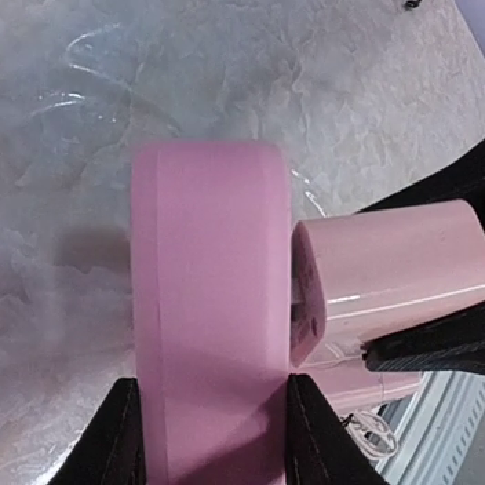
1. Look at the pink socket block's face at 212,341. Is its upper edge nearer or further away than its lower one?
nearer
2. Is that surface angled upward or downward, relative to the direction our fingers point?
up
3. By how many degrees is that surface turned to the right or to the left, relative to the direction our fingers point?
right by 4°
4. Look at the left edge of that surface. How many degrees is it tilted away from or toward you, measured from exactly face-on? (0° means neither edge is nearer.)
toward by 5°
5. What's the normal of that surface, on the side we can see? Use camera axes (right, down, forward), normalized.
x=0.14, y=0.12, z=-0.98
